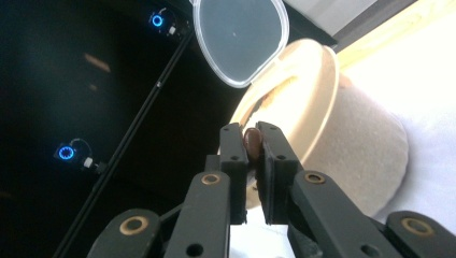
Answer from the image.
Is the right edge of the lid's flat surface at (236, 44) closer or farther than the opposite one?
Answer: closer
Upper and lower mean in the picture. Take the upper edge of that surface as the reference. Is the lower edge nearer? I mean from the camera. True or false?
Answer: false
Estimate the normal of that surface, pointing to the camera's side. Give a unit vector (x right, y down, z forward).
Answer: [-0.66, 0.60, -0.45]
